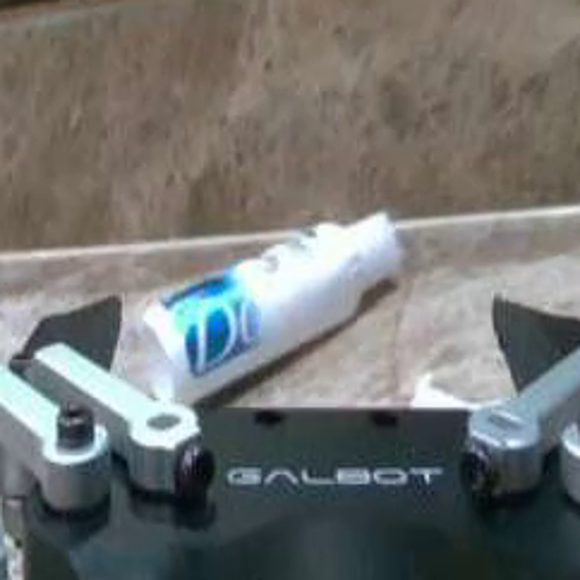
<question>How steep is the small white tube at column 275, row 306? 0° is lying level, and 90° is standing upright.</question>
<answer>49 deg.</answer>
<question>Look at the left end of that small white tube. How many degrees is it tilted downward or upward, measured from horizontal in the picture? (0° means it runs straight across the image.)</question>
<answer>Down by 28 deg.</answer>
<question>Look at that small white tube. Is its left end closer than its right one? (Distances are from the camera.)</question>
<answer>Yep.</answer>
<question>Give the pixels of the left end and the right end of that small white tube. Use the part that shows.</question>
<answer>column 149, row 373 and column 397, row 240</answer>
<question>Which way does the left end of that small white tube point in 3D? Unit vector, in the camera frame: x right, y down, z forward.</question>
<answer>x=-0.80, y=0.31, z=-0.52</answer>
